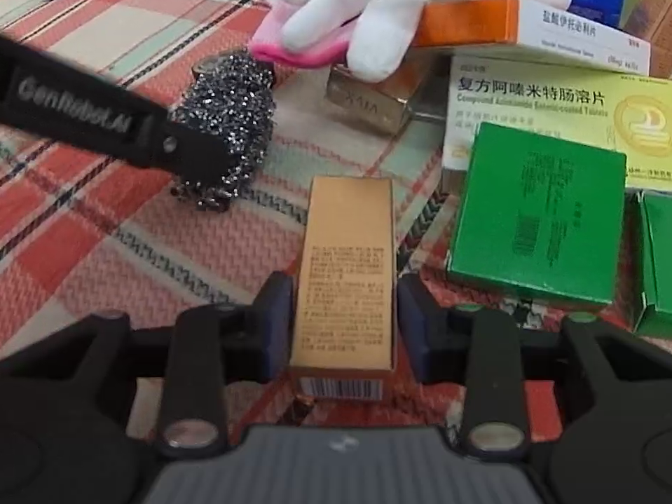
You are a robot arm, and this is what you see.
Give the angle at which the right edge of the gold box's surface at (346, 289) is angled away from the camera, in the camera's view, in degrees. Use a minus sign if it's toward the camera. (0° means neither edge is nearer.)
-3
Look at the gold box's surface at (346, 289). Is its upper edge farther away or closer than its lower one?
farther away
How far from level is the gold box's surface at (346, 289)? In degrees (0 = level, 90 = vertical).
2 degrees
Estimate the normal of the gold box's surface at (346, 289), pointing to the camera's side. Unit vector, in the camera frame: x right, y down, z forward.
x=-0.05, y=-0.60, z=-0.80
